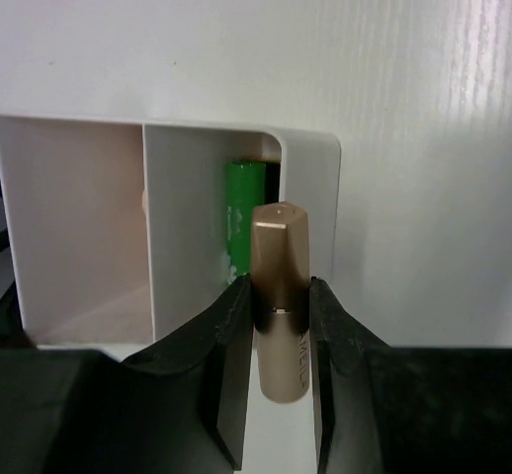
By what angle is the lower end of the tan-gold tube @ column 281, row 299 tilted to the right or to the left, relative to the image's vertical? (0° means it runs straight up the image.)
2° right.
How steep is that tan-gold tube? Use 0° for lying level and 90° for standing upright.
9°.
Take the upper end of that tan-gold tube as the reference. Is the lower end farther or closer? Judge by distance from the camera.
Farther.
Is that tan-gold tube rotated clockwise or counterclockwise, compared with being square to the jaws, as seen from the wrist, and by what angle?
0°.
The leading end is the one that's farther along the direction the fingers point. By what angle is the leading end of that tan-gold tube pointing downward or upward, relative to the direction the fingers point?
63° up.
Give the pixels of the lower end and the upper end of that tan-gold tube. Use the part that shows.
column 285, row 402 and column 277, row 202
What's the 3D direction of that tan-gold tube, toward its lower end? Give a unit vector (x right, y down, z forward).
(0.06, 0.92, 0.39)
